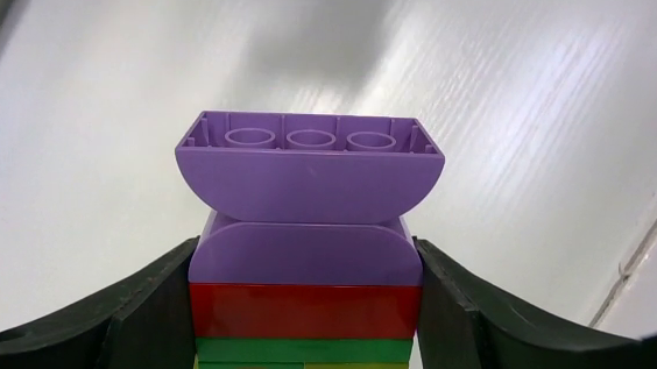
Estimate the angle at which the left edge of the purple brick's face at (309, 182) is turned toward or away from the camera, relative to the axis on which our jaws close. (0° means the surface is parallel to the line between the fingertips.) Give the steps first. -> Normal (right, down, forward): [0.04, 0.42, -0.91]
Line between the fingertips: [1.00, -0.01, 0.00]
Result: 2 degrees toward the camera
